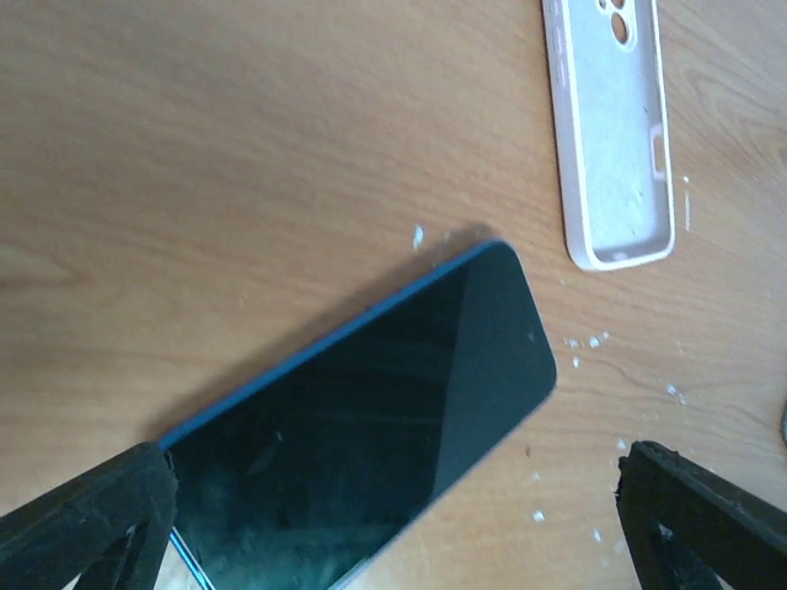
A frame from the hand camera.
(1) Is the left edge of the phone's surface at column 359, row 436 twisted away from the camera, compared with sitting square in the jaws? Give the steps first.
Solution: Normal (right, down, forward): (0.54, -0.01, -0.84)
Line between the fingertips: (1.00, -0.01, -0.01)
Result: No.
